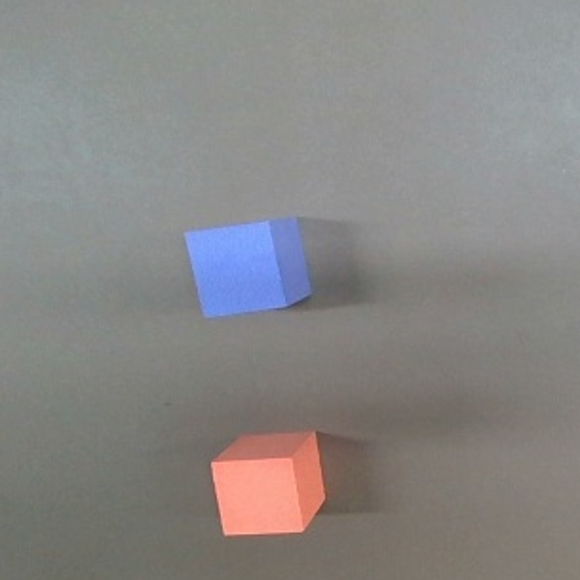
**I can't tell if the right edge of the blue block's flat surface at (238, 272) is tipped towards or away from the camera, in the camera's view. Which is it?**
towards

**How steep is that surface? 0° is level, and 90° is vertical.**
1 deg

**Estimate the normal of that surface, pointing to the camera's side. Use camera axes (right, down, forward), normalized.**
x=-0.33, y=0.14, z=-0.93

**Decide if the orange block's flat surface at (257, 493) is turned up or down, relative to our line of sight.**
down

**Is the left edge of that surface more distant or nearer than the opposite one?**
more distant

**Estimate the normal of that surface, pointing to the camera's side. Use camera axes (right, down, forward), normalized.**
x=-0.32, y=0.13, z=-0.94

